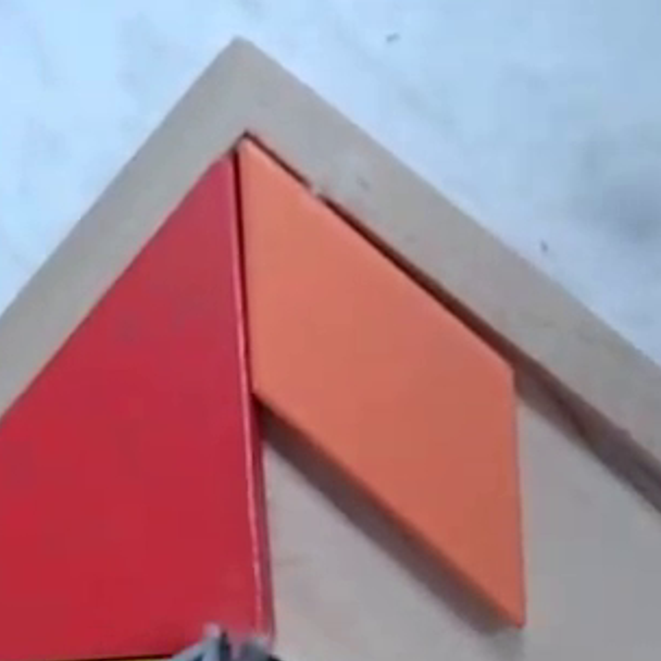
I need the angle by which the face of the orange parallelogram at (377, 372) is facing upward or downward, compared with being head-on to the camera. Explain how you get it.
Normal (right, down, forward): [-0.05, -0.18, -0.98]
Result: Upward by 8 degrees.
